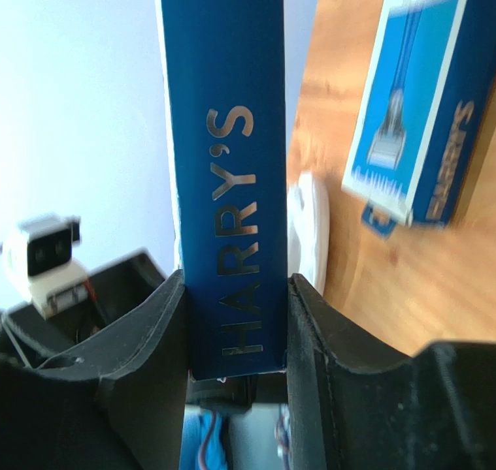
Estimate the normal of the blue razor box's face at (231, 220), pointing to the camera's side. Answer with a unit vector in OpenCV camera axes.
[0.10, 0.26, -0.96]
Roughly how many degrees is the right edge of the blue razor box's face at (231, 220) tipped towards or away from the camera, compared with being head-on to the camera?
away from the camera by 3°
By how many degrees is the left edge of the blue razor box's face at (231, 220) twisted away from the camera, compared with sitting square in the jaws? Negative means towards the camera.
-5
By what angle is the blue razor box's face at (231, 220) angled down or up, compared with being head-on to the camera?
down by 13°
